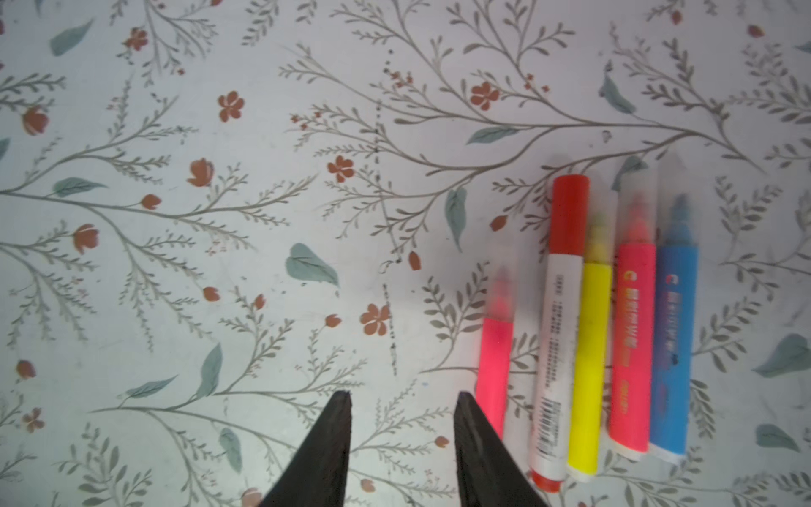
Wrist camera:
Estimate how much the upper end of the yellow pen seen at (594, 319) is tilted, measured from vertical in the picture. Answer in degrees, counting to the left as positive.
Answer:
-4
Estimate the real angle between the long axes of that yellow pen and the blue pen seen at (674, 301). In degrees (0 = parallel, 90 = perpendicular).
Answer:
2°.
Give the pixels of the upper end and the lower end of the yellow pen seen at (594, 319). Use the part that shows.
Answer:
(604, 174) and (582, 482)
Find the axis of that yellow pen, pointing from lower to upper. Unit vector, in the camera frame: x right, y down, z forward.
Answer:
x=0.14, y=-0.99, z=0.08
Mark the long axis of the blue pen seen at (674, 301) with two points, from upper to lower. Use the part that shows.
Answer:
(680, 152) and (668, 461)
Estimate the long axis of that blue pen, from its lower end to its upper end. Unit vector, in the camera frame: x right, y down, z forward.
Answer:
x=0.16, y=-0.98, z=0.10
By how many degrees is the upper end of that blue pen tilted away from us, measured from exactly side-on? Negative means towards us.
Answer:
5
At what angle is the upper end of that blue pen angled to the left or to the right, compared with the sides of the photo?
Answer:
Right by 2°.
